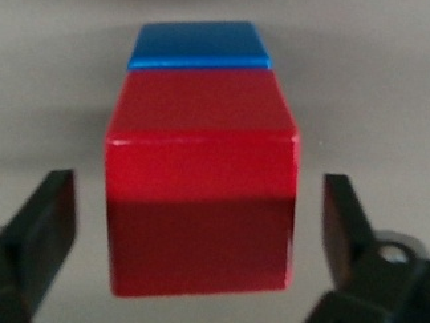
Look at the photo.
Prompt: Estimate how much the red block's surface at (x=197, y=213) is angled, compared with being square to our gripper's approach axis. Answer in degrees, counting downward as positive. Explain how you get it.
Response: Normal (right, down, forward): (0.05, 0.45, -0.89)
Fingers: (0.03, -0.40, 0.92)
Result: 4

